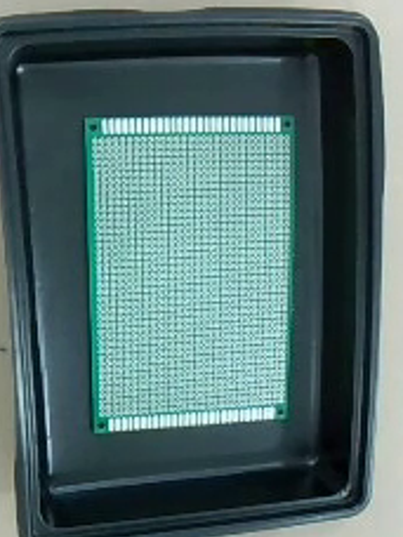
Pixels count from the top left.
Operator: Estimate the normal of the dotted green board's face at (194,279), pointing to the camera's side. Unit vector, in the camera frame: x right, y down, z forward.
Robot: (0.27, 0.17, -0.95)
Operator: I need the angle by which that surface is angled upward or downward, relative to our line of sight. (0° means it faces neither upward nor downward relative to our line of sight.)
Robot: down by 11°
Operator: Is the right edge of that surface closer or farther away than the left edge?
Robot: farther away
